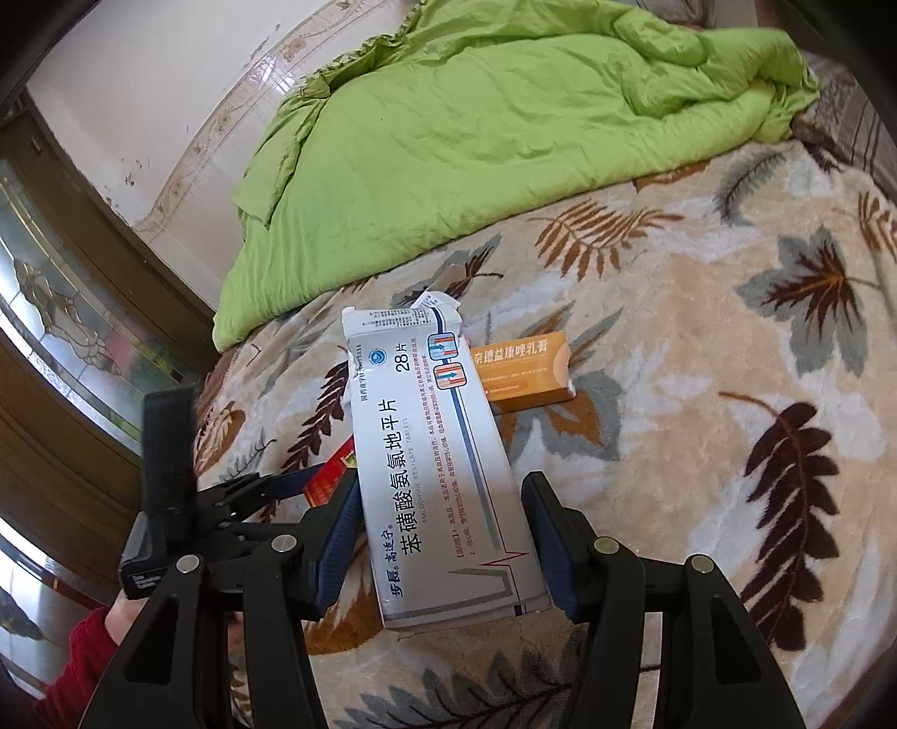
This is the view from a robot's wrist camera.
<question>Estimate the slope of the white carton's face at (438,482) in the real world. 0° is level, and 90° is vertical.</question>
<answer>31°</answer>
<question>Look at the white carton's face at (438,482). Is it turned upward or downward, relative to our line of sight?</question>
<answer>Up</answer>
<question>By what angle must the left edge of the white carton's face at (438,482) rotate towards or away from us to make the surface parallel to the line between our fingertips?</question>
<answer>Turn it away from us by 1°</answer>
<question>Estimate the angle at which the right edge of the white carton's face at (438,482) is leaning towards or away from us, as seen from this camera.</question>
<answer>Away by 1°</answer>
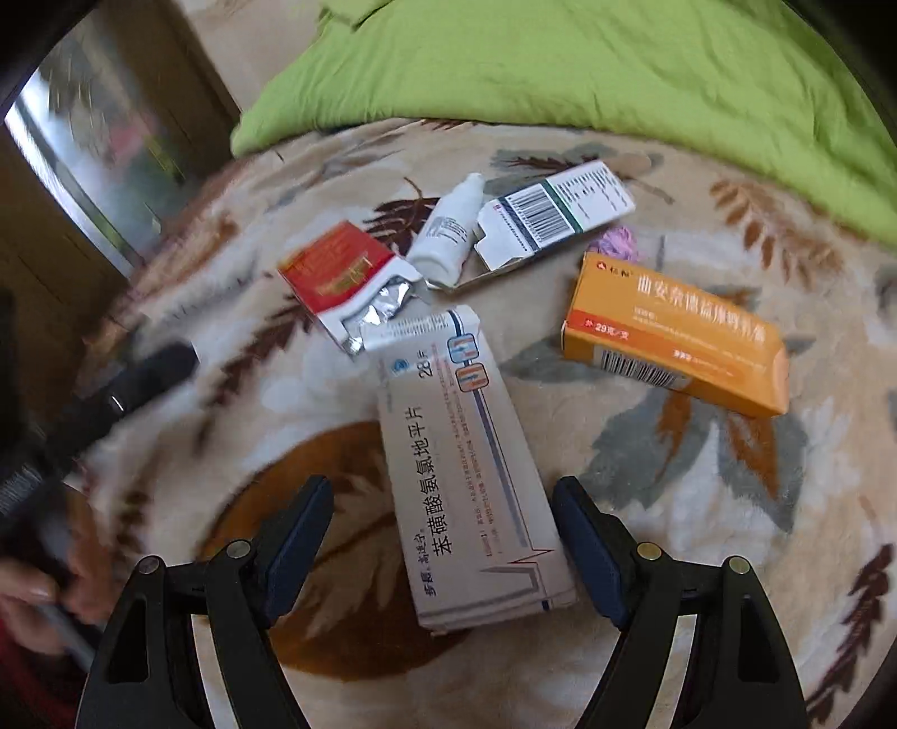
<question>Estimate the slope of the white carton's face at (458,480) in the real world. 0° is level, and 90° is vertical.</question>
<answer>3°</answer>
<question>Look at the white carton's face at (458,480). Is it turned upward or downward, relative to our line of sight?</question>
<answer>Up</answer>
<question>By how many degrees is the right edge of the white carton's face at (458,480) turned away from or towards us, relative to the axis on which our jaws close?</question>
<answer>Towards by 11°</answer>
